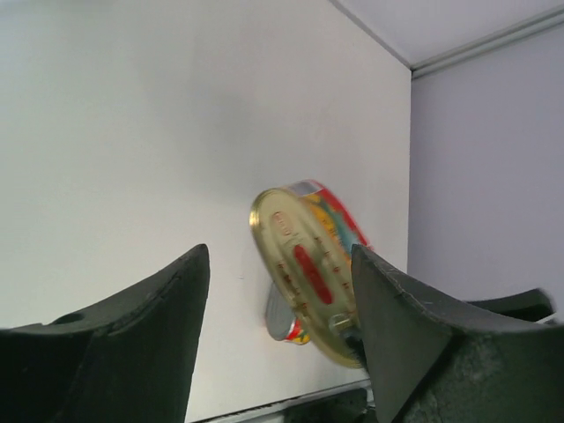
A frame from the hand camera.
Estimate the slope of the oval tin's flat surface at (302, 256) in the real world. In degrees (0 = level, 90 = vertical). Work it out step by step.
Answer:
Normal (right, down, forward): x=-0.60, y=0.21, z=-0.77
Up: x=0.66, y=-0.07, z=-0.75
Result: 80°
